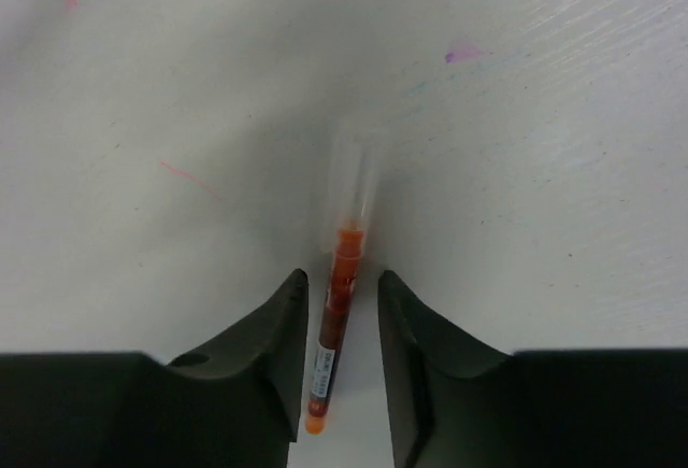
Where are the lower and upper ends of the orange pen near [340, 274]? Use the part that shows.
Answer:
[316, 433] and [362, 130]
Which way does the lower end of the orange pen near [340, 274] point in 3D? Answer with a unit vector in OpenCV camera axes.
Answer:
[-0.13, 0.88, 0.47]
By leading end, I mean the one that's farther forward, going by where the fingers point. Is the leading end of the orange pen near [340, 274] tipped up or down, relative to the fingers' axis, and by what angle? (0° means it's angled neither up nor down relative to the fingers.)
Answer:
up by 67°
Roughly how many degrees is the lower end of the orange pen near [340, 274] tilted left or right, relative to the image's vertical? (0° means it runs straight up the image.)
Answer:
left by 8°
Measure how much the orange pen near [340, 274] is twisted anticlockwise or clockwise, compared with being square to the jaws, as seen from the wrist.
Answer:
clockwise by 9°
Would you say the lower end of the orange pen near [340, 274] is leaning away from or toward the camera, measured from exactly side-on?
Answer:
away
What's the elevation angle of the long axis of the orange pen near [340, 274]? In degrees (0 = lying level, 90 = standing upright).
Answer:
5°
